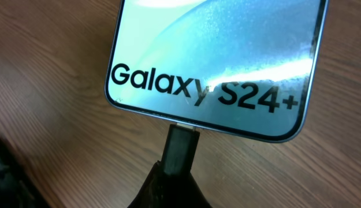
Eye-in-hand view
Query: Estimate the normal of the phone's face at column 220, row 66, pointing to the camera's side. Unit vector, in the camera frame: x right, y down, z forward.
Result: (-0.19, -0.07, -0.98)
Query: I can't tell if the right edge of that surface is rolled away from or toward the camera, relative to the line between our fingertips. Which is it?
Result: toward the camera
